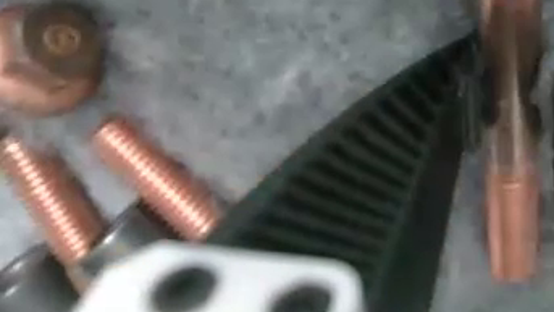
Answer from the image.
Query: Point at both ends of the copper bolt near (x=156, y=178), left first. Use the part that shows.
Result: (x=100, y=126) and (x=212, y=230)
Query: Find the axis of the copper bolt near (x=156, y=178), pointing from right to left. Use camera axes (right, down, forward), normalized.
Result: [-0.72, -0.69, -0.07]
